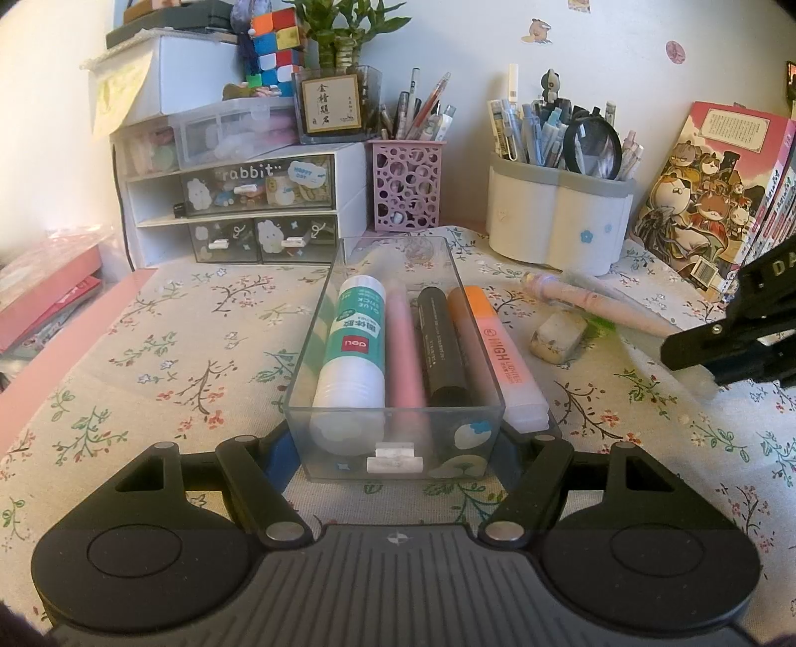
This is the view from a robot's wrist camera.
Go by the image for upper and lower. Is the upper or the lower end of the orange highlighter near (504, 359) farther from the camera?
Upper.

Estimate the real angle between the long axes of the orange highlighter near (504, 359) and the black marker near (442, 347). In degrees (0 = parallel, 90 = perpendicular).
5 deg.

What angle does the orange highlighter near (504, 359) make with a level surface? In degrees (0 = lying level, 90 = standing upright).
0 deg.

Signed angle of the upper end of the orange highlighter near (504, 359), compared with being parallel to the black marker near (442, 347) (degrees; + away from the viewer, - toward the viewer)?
-3

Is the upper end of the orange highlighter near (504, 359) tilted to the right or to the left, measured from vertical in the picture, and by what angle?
Left by 24 deg.

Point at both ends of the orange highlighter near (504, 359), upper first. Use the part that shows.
(469, 284) and (537, 434)

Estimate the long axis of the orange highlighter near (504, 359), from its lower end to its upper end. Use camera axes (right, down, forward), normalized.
(-0.07, -0.56, 0.83)

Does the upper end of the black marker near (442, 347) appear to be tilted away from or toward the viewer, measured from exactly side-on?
Away.

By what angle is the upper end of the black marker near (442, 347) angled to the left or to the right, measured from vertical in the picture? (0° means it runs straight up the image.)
Left by 8 deg.

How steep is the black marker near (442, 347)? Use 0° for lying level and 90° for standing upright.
1 deg.

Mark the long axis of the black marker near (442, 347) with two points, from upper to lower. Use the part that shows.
(433, 286) and (449, 408)

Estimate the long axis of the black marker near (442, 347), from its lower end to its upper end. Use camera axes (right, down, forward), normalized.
(0.02, -0.54, 0.84)

